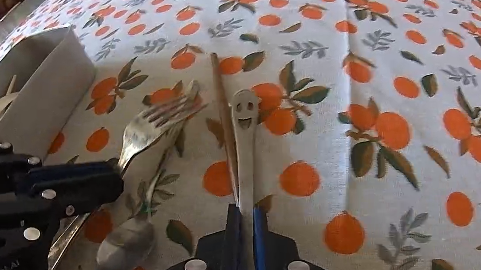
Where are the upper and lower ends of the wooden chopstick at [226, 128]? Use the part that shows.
[214, 52] and [239, 203]
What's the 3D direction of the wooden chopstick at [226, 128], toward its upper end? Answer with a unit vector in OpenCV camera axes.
x=-0.16, y=-0.78, z=0.60
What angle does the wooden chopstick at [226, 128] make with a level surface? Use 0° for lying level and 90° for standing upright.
0°
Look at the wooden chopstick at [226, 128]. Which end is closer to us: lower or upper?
lower
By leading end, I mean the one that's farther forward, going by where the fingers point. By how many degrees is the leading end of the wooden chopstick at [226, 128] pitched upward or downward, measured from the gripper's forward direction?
40° up
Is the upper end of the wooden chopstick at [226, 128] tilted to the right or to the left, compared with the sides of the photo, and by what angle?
9° left
